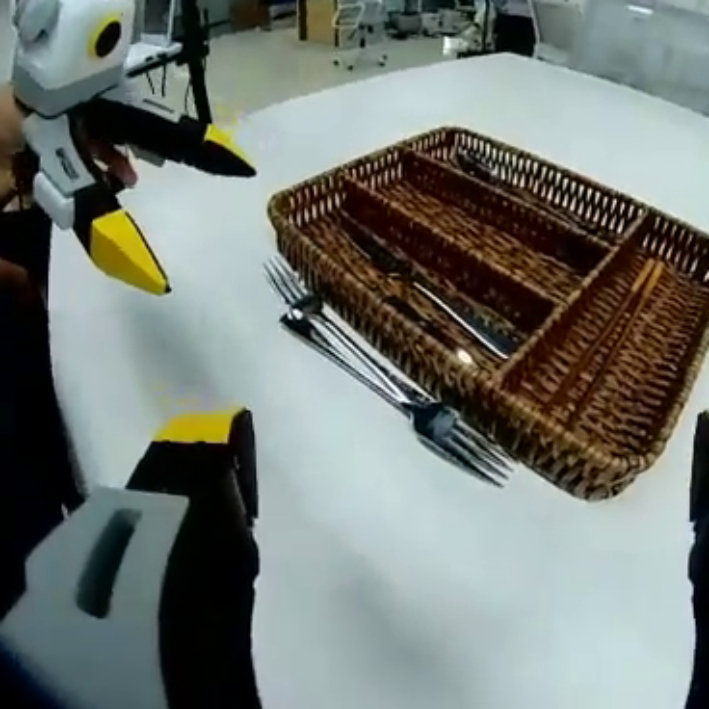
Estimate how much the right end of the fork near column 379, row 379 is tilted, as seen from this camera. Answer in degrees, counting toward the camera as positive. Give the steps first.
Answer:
Ends: right column 508, row 476; left column 261, row 268
Axis, left to right (right, down, forward): x=0.63, y=0.55, z=-0.55
Result: 34
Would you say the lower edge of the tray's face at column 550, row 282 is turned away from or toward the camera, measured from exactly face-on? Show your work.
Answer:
Normal (right, down, forward): x=-0.14, y=-0.58, z=-0.80
Result: Toward.
